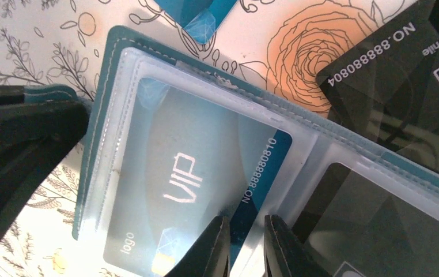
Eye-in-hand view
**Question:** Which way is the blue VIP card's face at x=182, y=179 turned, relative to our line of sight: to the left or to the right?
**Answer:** To the left

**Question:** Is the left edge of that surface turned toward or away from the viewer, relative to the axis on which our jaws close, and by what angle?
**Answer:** Away from the viewer by 12 degrees

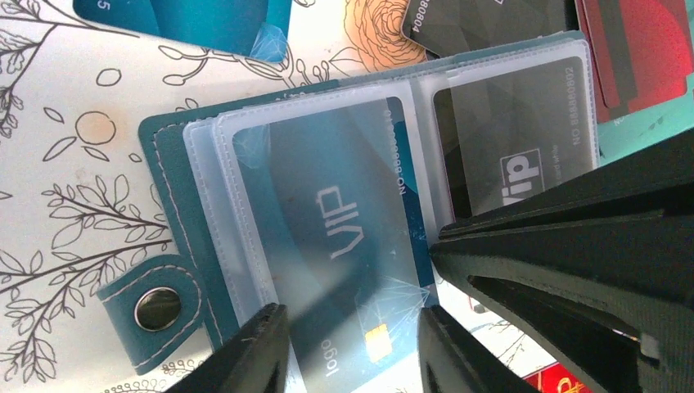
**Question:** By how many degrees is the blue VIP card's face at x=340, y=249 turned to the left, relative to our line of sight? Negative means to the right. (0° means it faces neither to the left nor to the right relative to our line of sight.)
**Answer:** -23

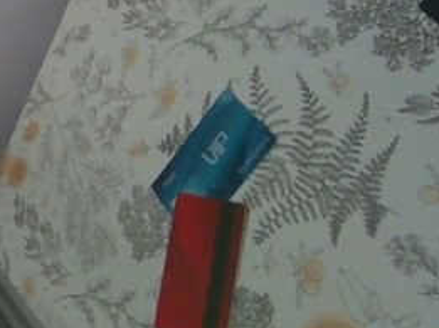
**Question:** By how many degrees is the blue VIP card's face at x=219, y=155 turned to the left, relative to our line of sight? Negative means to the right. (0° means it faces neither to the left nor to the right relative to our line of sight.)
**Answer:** 48

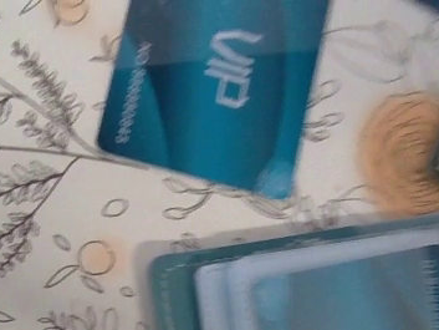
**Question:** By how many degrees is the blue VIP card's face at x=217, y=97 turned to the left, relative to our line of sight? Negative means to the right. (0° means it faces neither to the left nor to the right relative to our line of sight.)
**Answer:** -16

